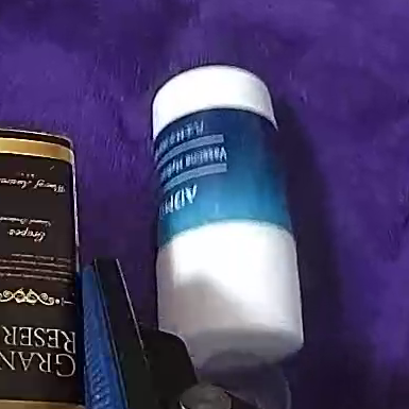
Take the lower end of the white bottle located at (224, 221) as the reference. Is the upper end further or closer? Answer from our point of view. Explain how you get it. Ends: upper (207, 67); lower (235, 375)
Axis, lower to upper (right, down, forward): (-0.08, -0.89, 0.45)
Result: further
